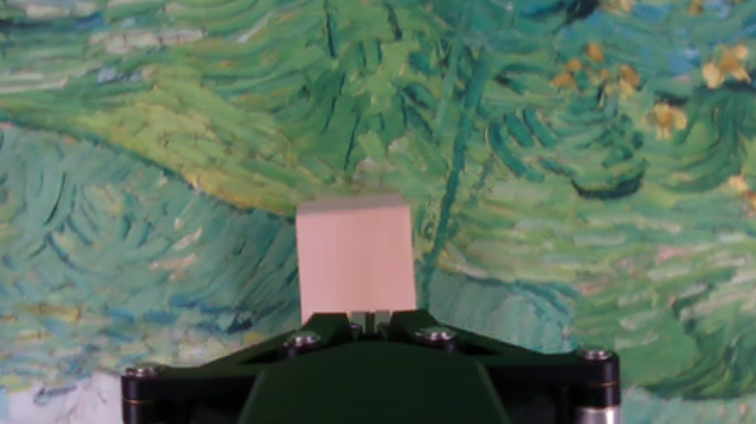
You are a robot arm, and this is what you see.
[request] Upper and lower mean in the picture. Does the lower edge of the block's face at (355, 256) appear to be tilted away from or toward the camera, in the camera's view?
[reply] Away from the camera.
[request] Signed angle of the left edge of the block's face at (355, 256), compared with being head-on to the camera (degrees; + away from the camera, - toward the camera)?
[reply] -1
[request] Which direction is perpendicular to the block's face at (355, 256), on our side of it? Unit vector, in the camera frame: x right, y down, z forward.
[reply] x=0.05, y=0.12, z=-0.99
